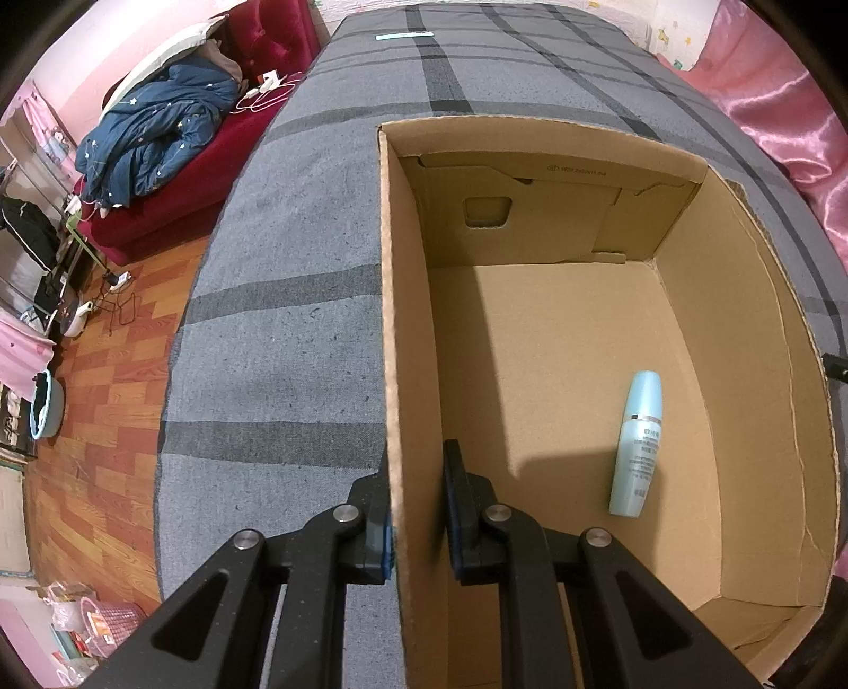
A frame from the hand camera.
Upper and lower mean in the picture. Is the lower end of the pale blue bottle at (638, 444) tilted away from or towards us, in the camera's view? towards us
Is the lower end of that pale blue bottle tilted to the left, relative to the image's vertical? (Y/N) Y
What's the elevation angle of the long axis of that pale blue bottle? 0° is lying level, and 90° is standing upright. 3°
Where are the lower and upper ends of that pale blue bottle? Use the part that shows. (622, 516) and (646, 370)
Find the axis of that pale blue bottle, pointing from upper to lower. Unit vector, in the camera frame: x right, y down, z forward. x=-0.31, y=0.89, z=-0.35
